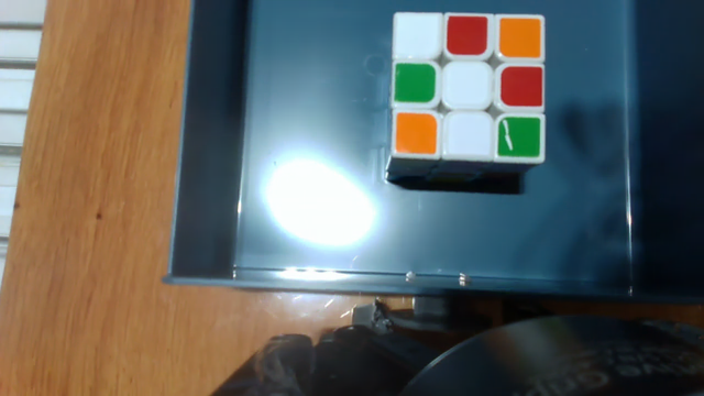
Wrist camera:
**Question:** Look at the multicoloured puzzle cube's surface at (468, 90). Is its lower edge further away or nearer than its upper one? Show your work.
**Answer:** Normal (right, down, forward): x=-0.04, y=-0.11, z=-0.99
Result: Nearer.

